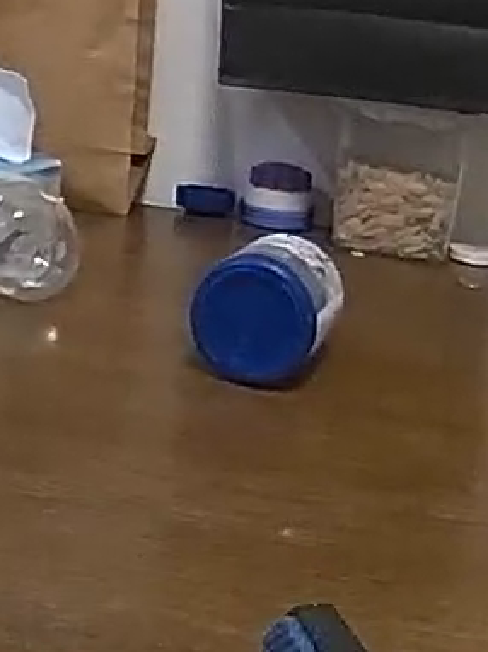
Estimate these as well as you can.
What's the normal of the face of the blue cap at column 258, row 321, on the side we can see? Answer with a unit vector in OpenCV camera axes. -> [-0.18, 0.17, -0.97]
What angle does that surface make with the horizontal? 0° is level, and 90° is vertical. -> 85°.
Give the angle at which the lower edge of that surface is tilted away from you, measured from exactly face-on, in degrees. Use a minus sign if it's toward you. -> 10
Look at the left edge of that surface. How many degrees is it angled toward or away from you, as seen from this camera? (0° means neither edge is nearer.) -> 10° away from me.
